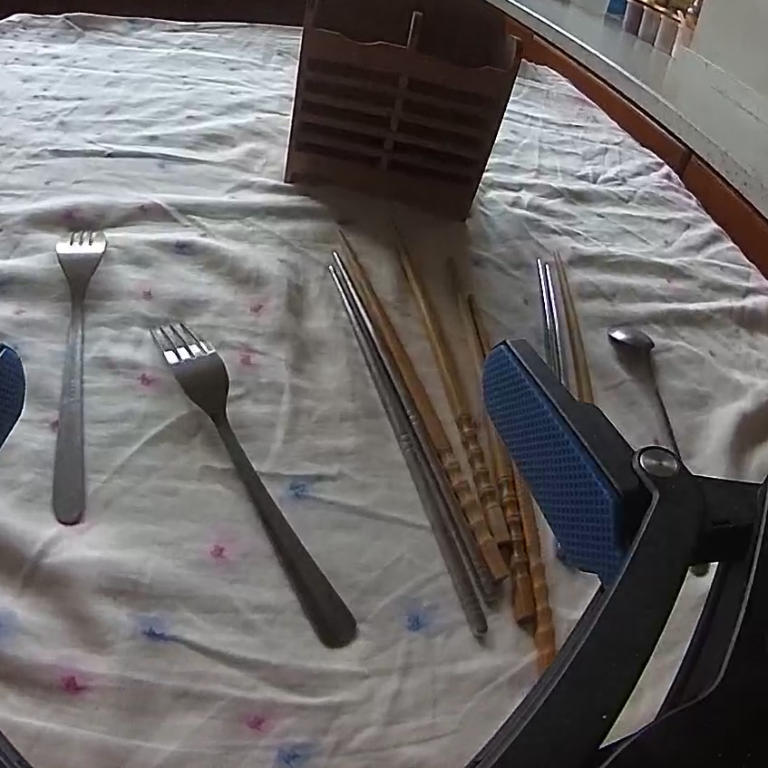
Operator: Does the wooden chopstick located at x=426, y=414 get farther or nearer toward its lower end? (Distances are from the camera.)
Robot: Nearer
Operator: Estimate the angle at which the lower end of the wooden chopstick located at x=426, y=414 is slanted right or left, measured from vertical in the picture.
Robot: Right by 25°
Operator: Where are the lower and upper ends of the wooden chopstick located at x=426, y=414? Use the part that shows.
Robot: x=504, y=593 and x=340, y=234
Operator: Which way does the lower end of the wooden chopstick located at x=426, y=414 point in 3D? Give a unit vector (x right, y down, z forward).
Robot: (0.34, 0.78, -0.53)
